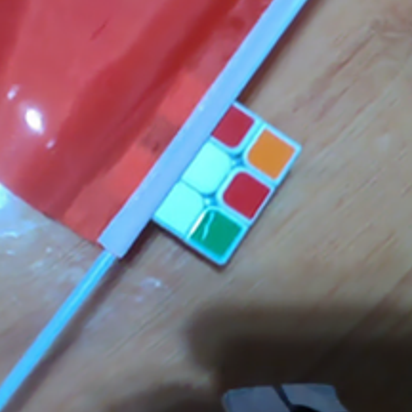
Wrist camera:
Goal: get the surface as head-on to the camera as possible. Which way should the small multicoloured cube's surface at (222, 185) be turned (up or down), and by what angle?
Turn it down by 1°
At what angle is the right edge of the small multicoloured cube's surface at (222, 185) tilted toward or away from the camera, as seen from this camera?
Away by 7°
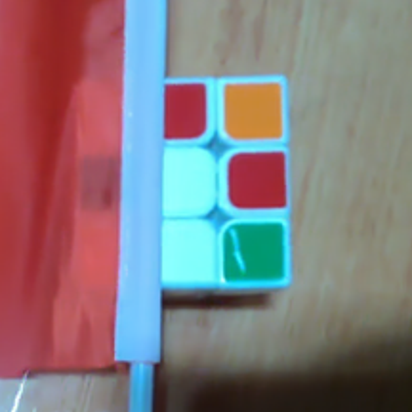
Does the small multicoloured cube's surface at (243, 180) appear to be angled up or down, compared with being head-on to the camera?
Up
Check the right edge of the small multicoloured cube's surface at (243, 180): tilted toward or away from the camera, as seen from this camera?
Away
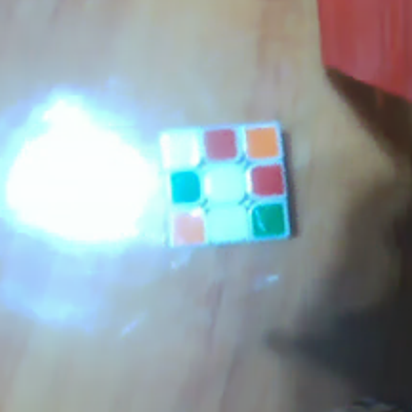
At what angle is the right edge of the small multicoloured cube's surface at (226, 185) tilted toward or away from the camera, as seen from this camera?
Away by 2°
